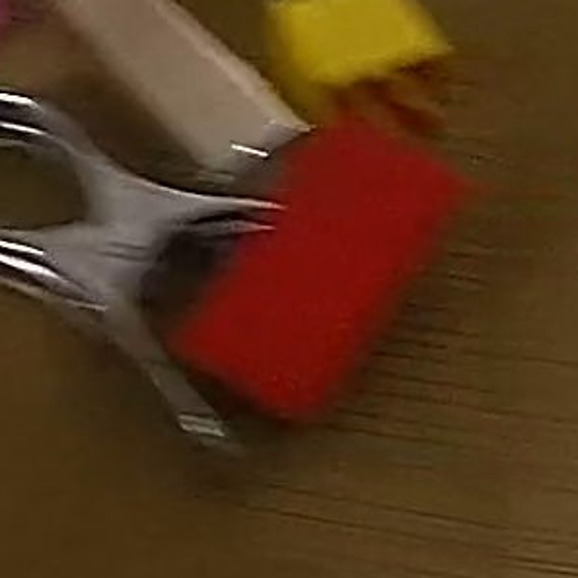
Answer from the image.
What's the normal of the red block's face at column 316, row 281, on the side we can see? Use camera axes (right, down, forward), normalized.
(-0.12, -0.12, -0.99)
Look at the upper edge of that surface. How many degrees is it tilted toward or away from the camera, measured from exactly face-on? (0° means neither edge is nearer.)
Away by 7 degrees.
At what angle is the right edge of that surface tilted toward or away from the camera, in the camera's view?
Toward by 6 degrees.
